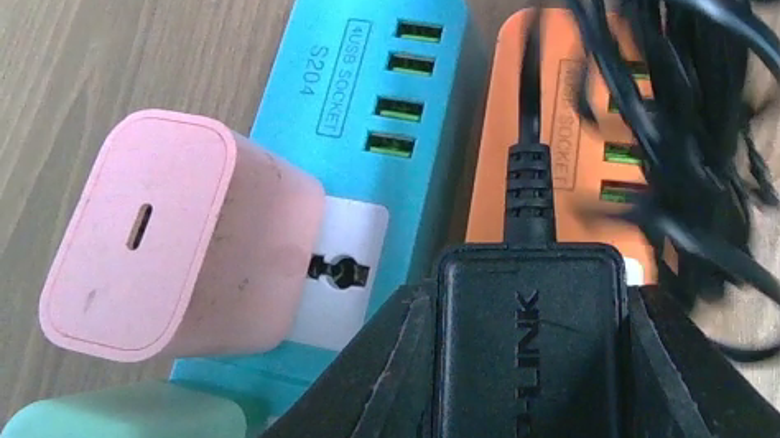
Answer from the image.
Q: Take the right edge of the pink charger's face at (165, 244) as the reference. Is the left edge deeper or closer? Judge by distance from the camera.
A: deeper
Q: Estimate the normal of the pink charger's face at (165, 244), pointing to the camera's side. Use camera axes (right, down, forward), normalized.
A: x=-0.25, y=-0.16, z=-0.95
